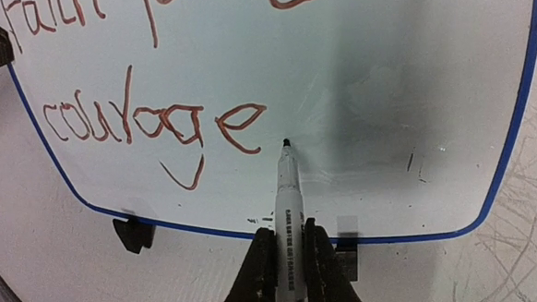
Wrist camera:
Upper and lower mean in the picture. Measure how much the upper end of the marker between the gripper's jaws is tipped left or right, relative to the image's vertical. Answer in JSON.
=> {"direction": "left", "degrees": 2}
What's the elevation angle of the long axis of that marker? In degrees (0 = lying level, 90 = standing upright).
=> 37°
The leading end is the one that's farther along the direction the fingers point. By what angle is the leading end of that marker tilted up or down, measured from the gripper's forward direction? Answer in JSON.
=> {"direction": "down", "degrees": 6}
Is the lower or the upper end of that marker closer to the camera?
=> lower
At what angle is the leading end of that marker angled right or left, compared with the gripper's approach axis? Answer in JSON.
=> {"direction": "left", "degrees": 1}
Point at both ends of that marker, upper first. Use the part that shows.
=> [286, 139] and [293, 301]
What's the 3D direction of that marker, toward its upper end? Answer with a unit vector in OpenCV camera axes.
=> [0.03, -0.55, 0.83]
